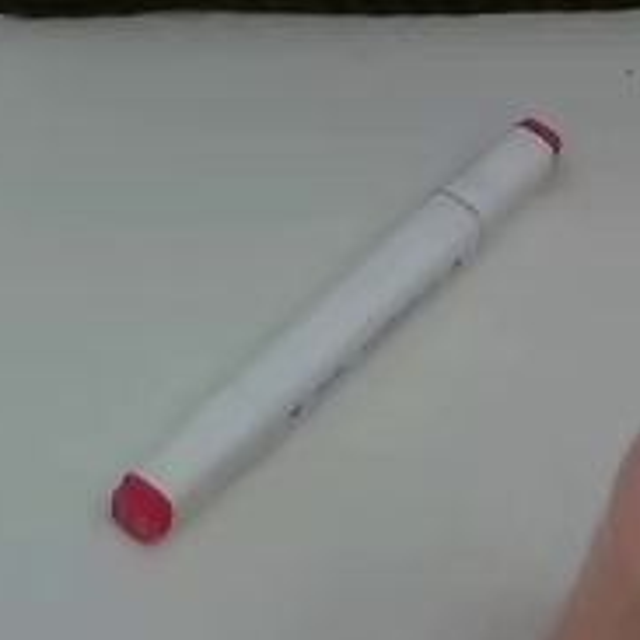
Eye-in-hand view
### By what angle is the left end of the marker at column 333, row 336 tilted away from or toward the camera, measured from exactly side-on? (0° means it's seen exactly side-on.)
Toward the camera by 33°

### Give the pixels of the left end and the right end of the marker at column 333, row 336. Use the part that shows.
column 124, row 527 and column 554, row 135

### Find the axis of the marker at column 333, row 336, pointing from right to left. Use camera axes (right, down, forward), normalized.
x=-0.62, y=0.57, z=-0.54

